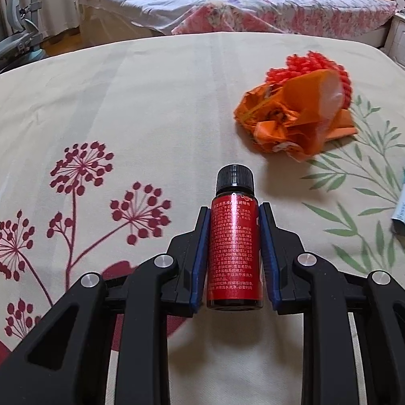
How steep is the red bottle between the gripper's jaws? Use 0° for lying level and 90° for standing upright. 2°.
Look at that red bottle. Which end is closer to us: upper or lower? Lower.
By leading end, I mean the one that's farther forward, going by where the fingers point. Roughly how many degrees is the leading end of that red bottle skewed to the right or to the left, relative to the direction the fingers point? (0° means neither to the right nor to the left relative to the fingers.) 0°.
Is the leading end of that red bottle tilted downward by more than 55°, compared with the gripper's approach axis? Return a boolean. False
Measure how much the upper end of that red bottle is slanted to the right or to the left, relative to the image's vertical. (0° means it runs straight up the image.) 0°.
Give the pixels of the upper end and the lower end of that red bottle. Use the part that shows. 234,164 and 235,310
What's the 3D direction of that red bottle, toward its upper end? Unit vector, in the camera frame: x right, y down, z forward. x=0.07, y=-0.87, z=0.48
